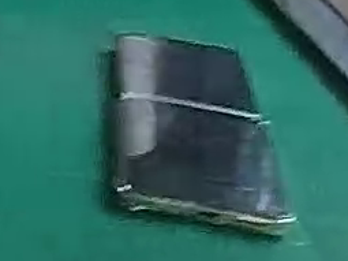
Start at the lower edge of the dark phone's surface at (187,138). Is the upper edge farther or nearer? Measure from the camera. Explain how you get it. Normal (right, down, forward): (0.16, -0.87, -0.47)
Result: Farther.
